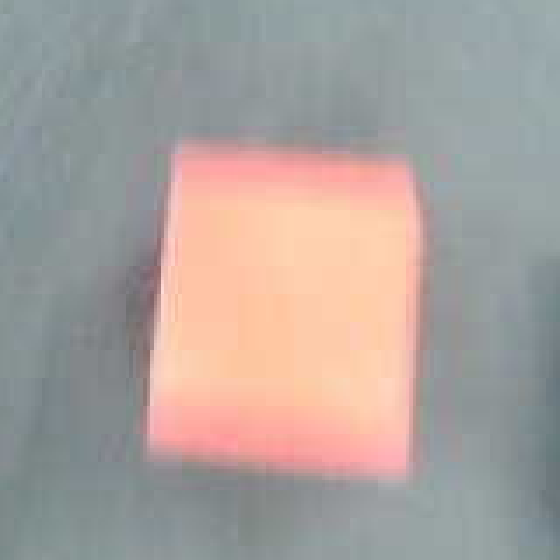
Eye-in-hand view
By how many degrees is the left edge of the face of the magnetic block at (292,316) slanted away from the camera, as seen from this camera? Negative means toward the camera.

-2

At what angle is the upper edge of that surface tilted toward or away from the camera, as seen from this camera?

8° away

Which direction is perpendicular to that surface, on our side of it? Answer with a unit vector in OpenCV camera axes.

x=0.04, y=-0.16, z=-0.99

